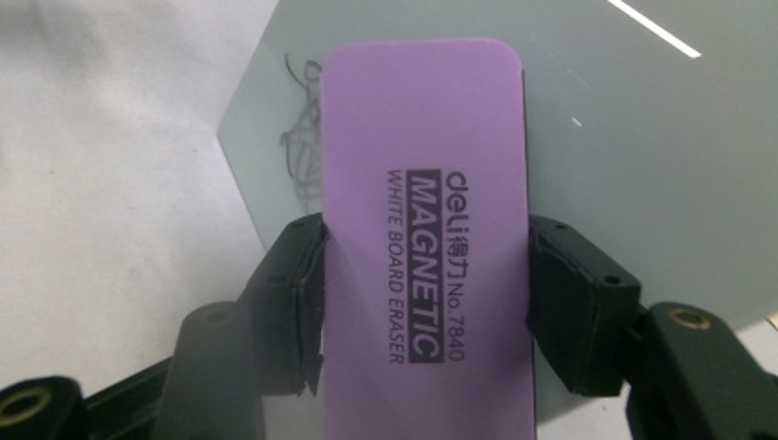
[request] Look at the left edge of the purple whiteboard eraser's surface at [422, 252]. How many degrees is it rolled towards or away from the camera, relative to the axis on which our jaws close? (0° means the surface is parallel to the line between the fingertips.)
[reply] away from the camera by 5 degrees
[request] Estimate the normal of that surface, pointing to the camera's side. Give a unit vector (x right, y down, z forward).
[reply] [-0.08, -0.05, -1.00]
